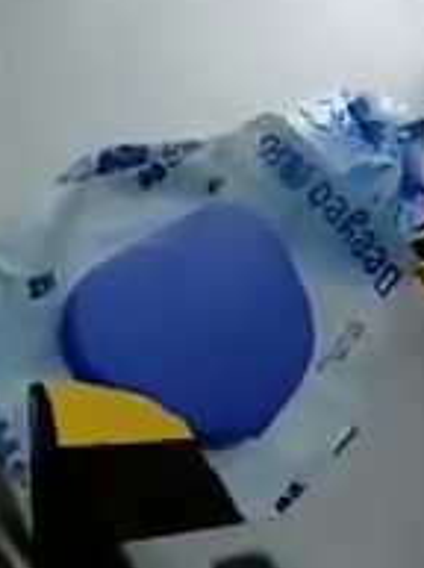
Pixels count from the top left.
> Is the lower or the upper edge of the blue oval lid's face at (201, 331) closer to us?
The lower edge
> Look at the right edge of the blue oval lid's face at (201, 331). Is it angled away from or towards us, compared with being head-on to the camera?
Away from us
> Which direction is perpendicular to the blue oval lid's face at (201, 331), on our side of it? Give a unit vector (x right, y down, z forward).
x=0.61, y=-0.49, z=-0.62
